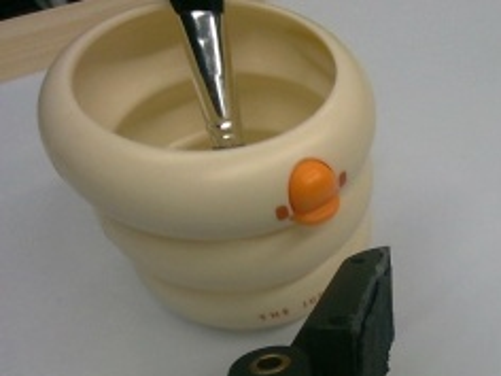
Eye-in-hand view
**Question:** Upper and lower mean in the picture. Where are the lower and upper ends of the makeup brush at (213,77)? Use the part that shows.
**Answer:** (227,146) and (198,0)

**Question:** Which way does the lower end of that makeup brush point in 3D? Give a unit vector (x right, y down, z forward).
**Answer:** x=0.15, y=0.99, z=0.07

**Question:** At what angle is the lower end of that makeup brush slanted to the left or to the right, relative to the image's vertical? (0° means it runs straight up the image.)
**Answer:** 11° to the right.

